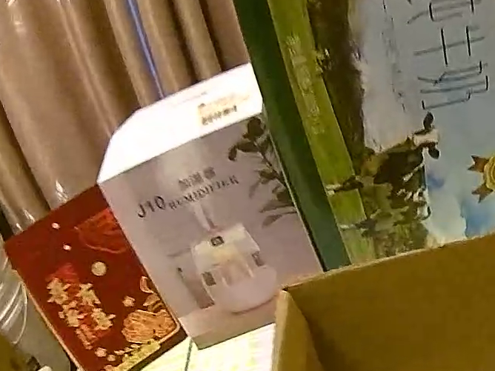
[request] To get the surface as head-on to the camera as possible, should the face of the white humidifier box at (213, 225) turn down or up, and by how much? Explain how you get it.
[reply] Normal (right, down, forward): (-0.02, 0.47, -0.88)
Result: turn it 32 deg up
